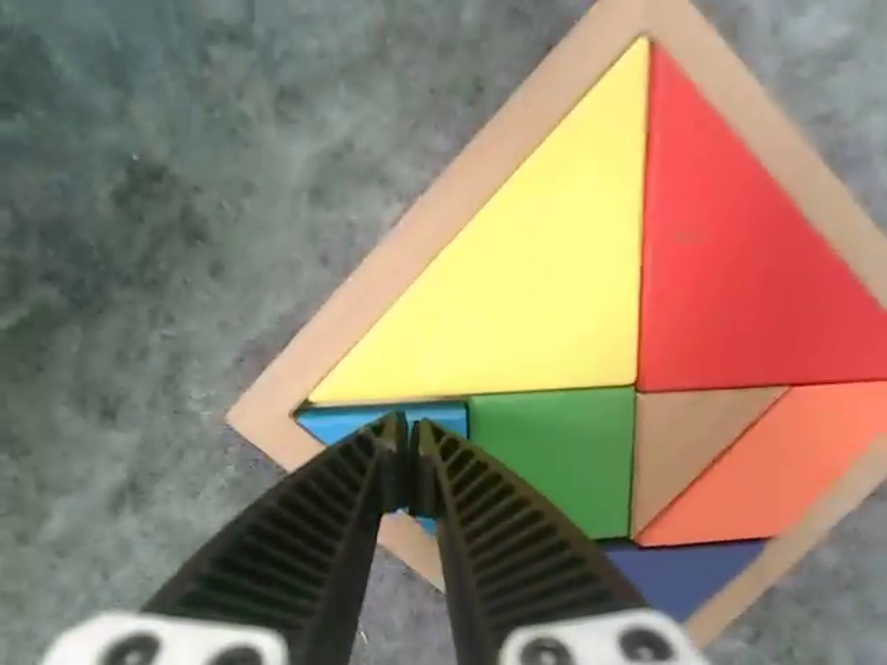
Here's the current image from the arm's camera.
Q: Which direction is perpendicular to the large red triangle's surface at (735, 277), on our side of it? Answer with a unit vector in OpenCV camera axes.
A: [0.10, 0.20, -0.98]
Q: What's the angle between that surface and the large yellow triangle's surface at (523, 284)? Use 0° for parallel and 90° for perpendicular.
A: 3 degrees
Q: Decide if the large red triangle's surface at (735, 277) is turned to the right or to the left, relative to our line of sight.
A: To the right
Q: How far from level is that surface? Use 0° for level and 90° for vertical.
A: 1 degree
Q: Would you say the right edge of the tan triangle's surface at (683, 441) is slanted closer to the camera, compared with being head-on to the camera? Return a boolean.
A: False
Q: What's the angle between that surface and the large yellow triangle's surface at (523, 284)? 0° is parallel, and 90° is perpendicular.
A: 2 degrees
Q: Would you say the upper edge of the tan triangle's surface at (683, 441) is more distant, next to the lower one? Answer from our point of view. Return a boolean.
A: False
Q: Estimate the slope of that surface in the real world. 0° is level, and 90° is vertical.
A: 0 degrees
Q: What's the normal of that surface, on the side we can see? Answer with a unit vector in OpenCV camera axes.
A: [0.08, 0.20, -0.98]
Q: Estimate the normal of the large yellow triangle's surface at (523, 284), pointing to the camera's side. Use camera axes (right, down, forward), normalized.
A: [0.05, 0.20, -0.98]
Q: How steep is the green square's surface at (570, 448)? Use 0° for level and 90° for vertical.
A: 2 degrees
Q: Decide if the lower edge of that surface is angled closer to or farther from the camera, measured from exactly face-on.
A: Farther from the camera
